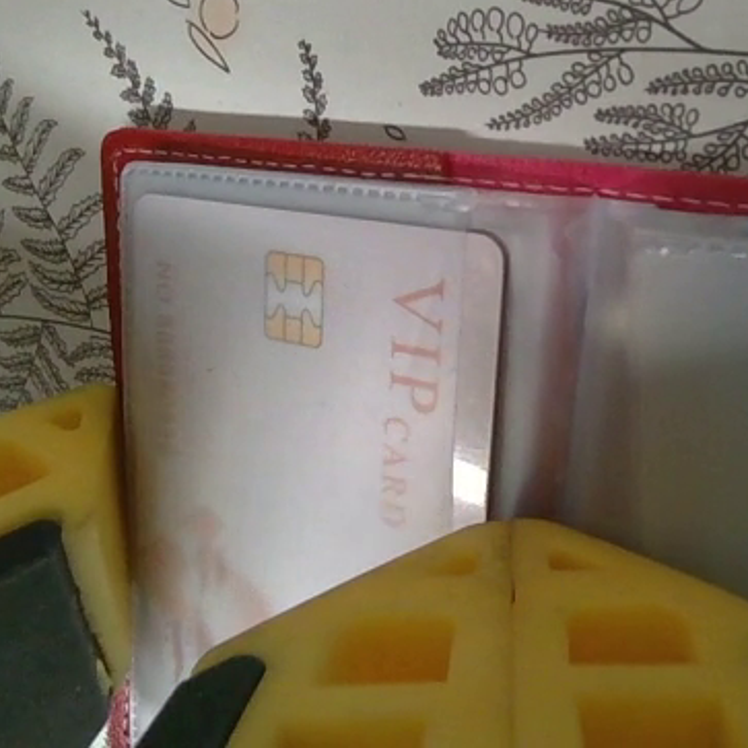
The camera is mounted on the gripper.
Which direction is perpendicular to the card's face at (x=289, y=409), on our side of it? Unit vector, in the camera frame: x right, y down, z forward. (-0.51, 0.23, -0.83)
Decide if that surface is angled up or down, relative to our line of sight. down
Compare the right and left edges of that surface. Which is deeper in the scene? left
